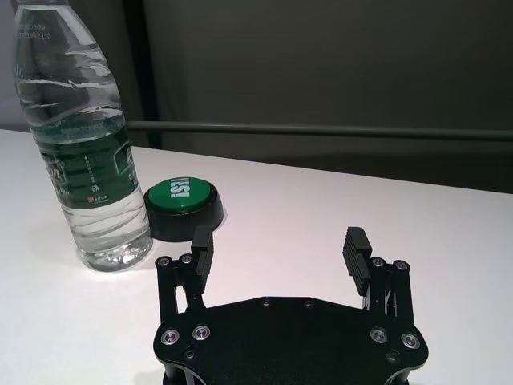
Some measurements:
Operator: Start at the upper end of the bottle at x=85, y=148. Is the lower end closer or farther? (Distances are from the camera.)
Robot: farther
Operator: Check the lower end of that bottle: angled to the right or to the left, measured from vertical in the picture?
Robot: right
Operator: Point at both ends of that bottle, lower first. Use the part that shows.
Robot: x=121, y=269 and x=40, y=0
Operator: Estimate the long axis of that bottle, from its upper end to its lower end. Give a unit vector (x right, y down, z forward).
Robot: [0.02, 0.88, 0.48]
